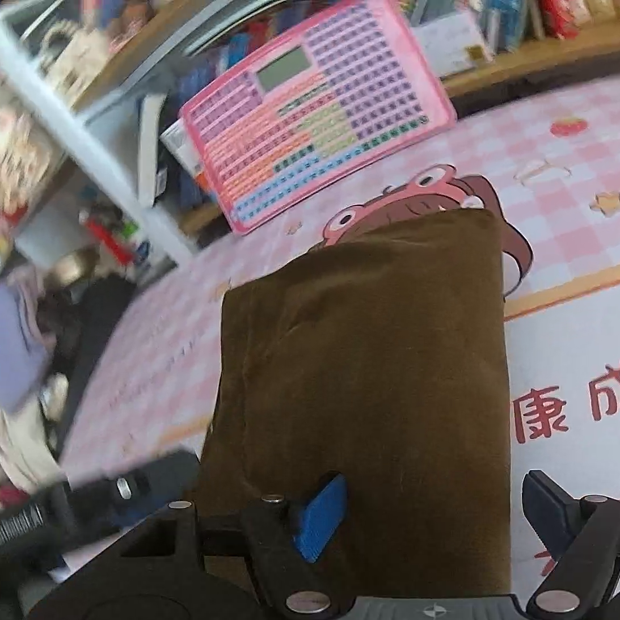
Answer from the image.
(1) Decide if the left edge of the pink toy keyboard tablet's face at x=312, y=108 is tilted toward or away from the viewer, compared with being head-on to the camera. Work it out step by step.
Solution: Normal (right, down, forward): (-0.33, 0.32, -0.89)
Result: Away from the viewer.
